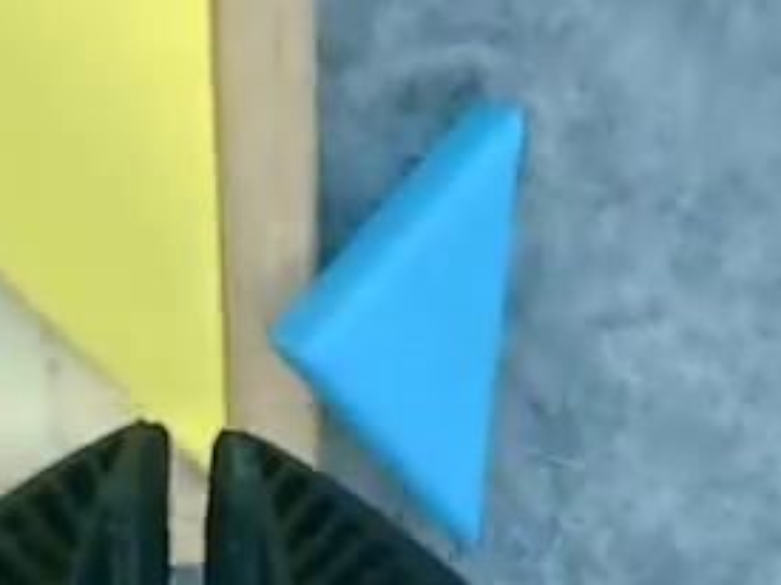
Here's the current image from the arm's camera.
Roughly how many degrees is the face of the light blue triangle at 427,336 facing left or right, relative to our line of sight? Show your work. Normal (right, down, forward): x=0.45, y=0.18, z=-0.88
Result: 29 deg right
